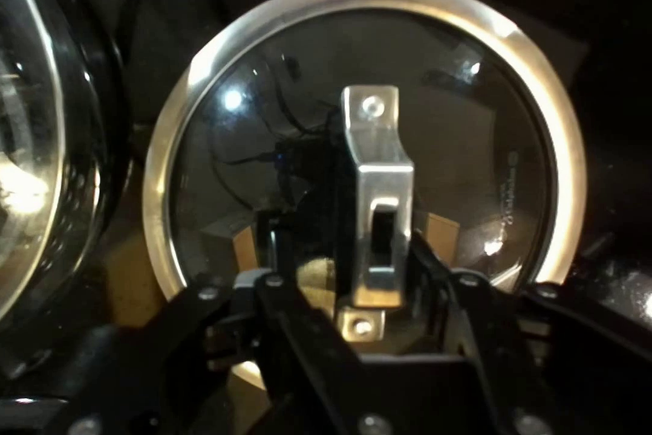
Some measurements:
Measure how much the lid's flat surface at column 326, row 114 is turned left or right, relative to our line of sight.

7° right

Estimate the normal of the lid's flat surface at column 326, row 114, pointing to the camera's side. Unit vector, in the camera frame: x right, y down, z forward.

x=0.13, y=0.24, z=-0.96

